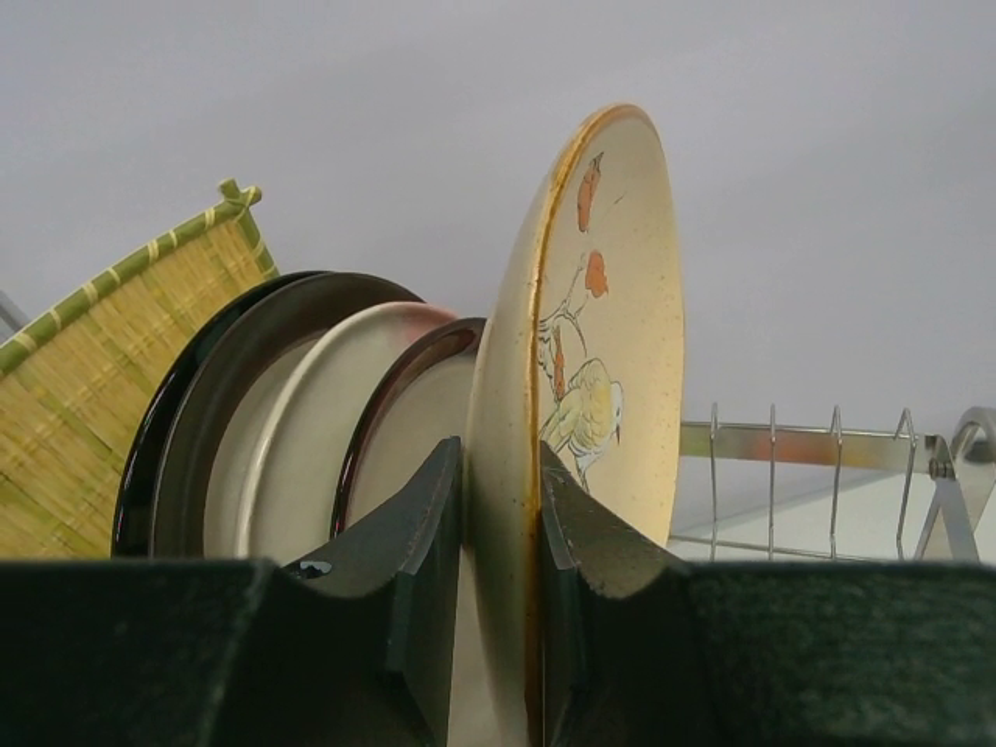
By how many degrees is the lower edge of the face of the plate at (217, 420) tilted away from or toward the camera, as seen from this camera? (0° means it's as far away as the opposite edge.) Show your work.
Normal (right, down, forward): (0.80, -0.15, -0.58)
Result: toward the camera by 6°
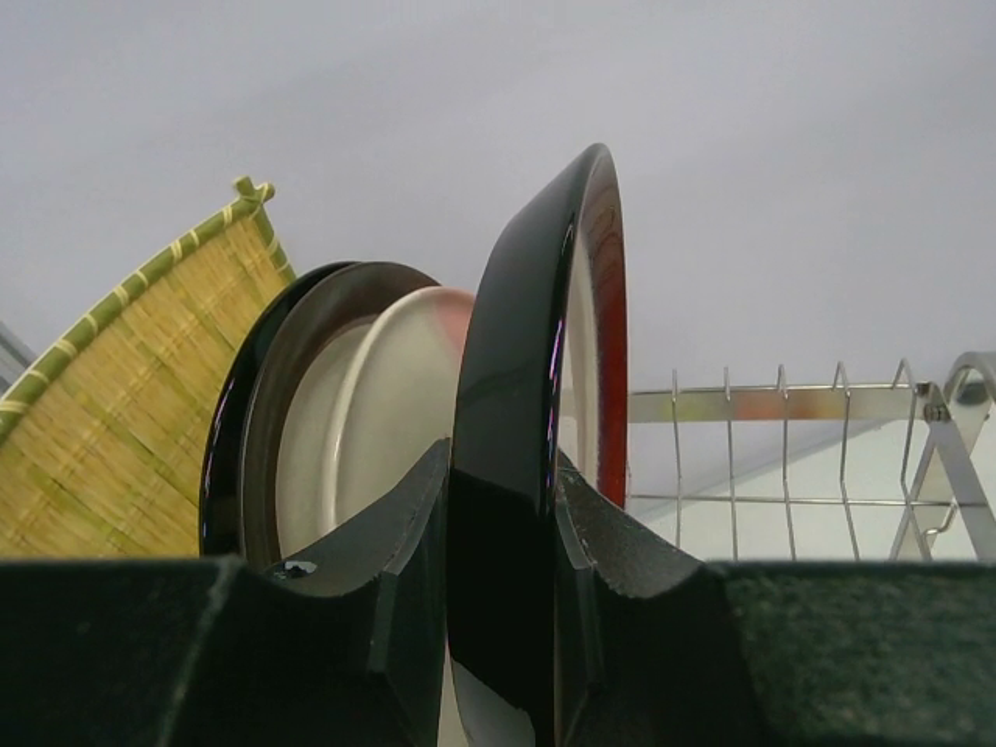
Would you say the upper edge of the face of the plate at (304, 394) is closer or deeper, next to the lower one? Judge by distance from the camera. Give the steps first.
Normal (right, down, forward): (0.85, -0.19, -0.50)
Result: deeper
